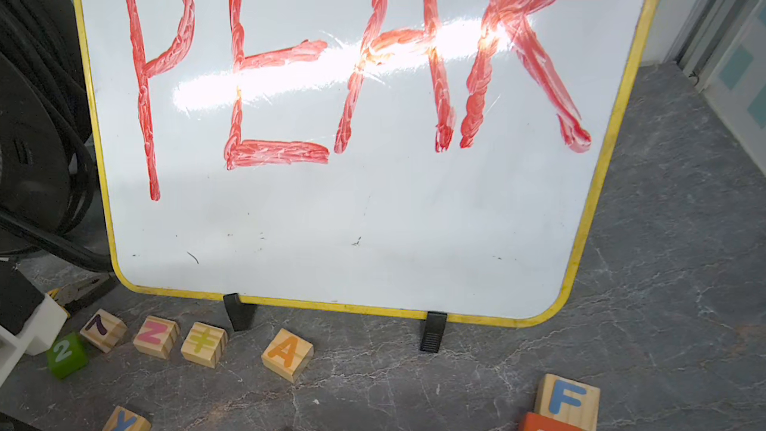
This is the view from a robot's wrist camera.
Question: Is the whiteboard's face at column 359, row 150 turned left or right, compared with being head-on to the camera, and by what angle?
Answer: 3 deg left.

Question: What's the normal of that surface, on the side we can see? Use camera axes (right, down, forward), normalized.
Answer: x=0.00, y=0.11, z=-0.99

